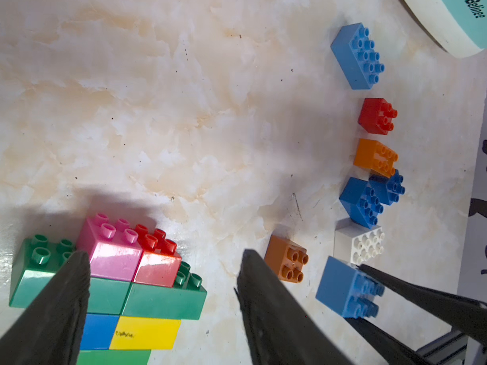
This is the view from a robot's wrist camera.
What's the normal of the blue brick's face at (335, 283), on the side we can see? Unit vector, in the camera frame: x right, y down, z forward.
x=-0.61, y=-0.30, z=-0.73
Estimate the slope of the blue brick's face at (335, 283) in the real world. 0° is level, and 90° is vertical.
90°.
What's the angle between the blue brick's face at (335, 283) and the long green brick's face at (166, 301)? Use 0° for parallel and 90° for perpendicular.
90°.
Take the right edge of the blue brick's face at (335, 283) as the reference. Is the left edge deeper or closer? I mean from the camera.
Deeper.
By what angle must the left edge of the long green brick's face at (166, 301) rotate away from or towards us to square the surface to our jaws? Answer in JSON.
{"turn": "away", "degrees": 27}
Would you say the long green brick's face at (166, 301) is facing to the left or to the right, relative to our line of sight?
Right.
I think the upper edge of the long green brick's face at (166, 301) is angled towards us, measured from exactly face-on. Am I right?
Yes.
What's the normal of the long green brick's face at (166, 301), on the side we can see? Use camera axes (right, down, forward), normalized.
x=0.69, y=0.26, z=-0.67
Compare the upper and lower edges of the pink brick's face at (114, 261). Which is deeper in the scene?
Lower.
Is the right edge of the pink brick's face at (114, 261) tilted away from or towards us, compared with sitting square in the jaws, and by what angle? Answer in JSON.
{"direction": "away", "degrees": 27}
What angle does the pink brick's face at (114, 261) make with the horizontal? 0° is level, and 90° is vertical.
1°.
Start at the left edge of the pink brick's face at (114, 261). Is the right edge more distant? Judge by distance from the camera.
Yes.
